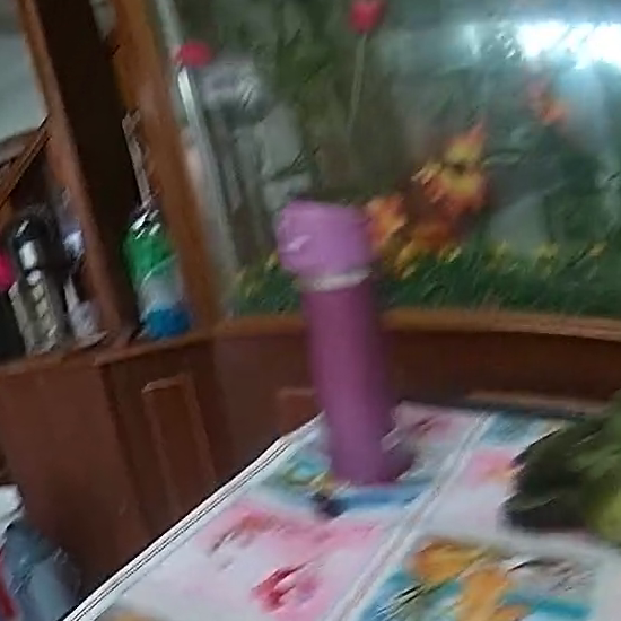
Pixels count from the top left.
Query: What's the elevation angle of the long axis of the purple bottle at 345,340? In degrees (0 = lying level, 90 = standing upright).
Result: 88 deg.
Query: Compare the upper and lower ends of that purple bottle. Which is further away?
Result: The lower end.
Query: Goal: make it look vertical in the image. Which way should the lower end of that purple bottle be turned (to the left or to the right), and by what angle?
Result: Turn it to the left by 9 deg.
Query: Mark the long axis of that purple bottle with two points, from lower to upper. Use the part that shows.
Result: 366,484 and 319,198
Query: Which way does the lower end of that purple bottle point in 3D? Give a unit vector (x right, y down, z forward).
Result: [0.16, 0.97, 0.16]
